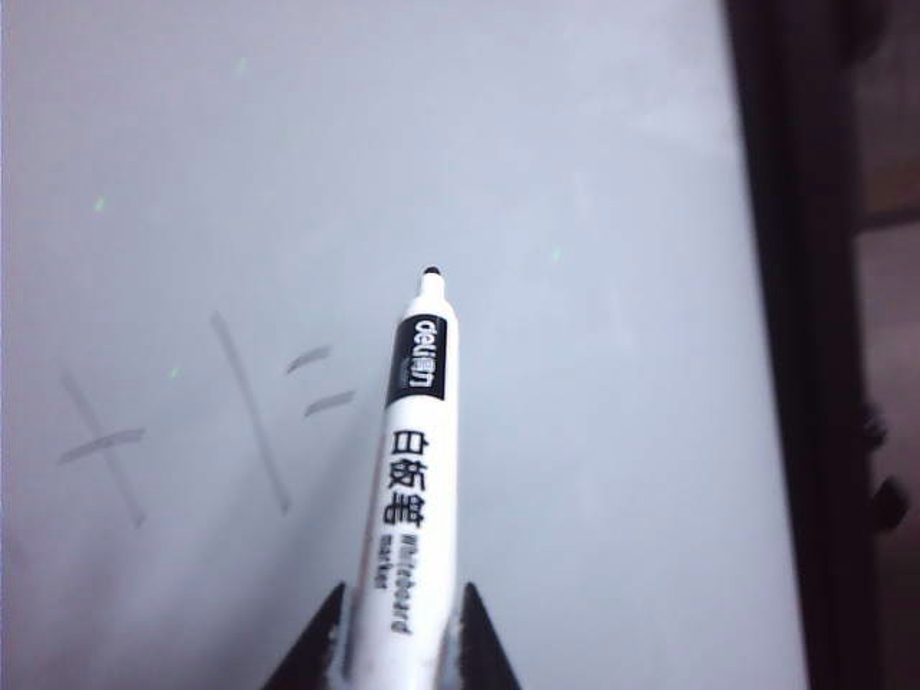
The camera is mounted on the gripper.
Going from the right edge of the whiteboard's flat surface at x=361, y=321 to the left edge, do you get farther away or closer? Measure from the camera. Farther away.
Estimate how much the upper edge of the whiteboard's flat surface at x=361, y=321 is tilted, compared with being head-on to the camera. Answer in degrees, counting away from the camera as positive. -23
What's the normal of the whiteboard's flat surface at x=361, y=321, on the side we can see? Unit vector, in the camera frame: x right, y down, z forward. x=-0.11, y=0.42, z=-0.90
